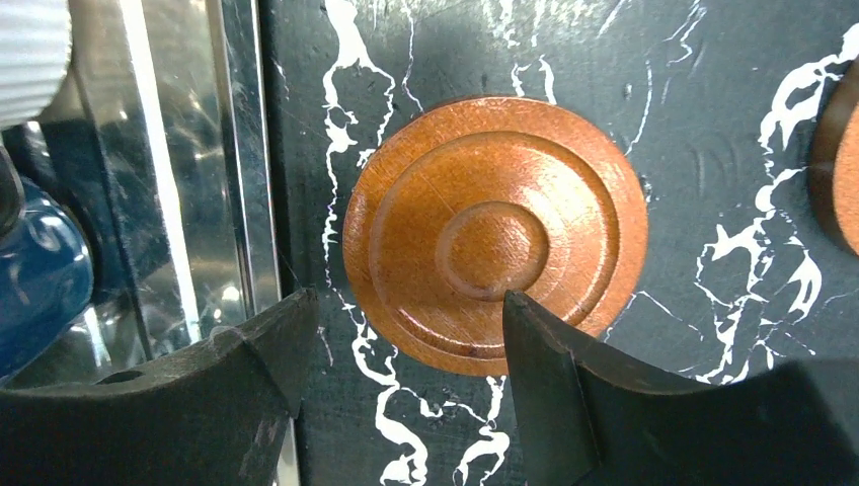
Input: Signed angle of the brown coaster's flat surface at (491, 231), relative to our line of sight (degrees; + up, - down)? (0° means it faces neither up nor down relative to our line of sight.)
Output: -19
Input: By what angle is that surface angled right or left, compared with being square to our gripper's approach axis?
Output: Left by 4°
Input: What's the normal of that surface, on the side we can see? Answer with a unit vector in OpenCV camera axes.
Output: x=-0.05, y=0.36, z=-0.93
